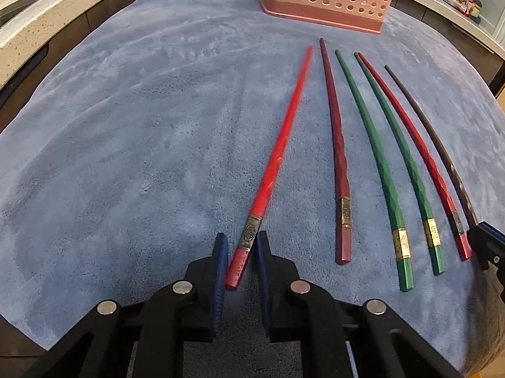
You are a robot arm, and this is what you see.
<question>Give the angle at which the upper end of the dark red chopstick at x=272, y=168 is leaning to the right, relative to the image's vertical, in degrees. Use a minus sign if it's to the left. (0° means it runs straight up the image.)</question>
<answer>19</answer>
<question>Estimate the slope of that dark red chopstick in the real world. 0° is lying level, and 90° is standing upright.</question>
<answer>0°.</answer>
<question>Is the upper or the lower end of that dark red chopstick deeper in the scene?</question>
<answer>Upper.</answer>
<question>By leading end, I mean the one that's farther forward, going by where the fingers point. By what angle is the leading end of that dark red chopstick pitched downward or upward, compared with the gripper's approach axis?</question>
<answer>Up by 42°.</answer>
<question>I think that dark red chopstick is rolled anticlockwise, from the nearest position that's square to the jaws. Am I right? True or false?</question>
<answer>False.</answer>
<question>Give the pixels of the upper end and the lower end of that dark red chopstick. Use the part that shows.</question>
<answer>x=311, y=45 and x=228, y=289</answer>
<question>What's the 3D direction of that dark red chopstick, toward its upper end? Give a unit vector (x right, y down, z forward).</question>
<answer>[0.31, -0.82, 0.48]</answer>
